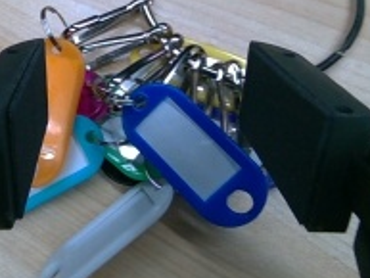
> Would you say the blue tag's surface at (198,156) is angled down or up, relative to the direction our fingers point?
up
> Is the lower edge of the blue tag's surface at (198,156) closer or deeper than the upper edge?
deeper
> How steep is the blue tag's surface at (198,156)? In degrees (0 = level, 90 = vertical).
23 degrees
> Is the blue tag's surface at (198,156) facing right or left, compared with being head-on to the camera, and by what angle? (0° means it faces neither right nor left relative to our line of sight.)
left by 1 degree
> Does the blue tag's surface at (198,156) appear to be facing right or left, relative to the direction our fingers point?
left
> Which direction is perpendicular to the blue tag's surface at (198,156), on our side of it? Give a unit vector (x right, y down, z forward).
(-0.04, 0.12, -0.99)
